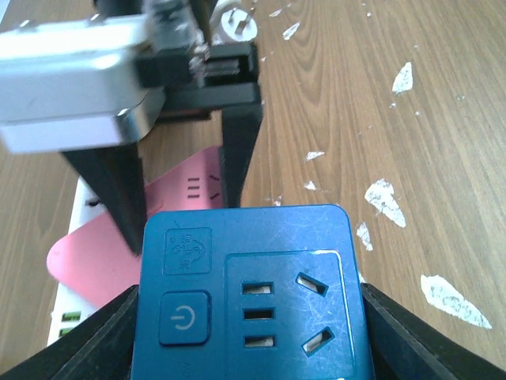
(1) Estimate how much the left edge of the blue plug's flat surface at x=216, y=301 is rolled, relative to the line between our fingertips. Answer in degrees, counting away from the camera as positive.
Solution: 0
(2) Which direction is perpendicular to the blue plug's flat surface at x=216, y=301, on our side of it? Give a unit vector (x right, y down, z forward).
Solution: (-0.01, -0.41, -0.91)
